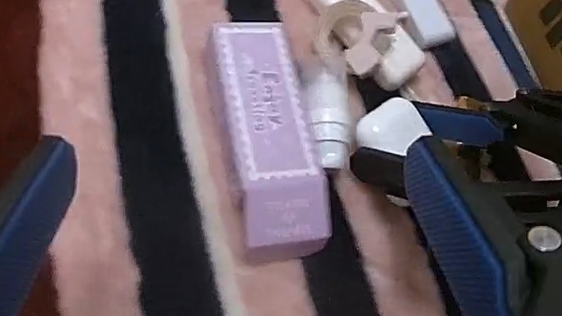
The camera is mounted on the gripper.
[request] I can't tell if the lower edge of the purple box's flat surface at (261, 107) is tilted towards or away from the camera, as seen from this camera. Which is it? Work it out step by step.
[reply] Normal (right, down, forward): [0.35, -0.39, -0.85]
Result: Towards
